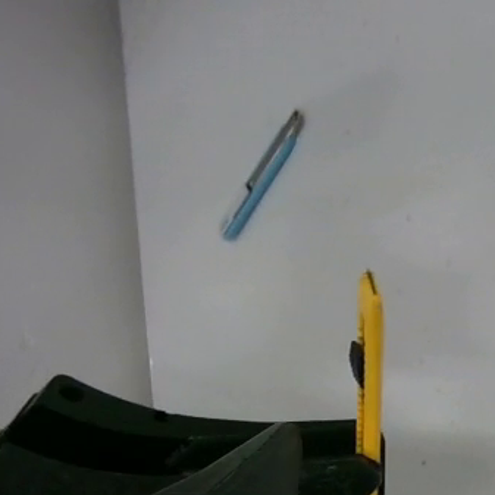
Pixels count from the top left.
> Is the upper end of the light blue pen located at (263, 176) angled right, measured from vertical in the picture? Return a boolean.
True
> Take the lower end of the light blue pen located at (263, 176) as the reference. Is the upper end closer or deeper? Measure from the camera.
Closer.
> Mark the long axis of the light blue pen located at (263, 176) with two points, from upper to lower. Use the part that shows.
(301, 112) and (226, 239)
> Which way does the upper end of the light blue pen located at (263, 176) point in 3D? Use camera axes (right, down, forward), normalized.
(0.37, -0.58, -0.73)
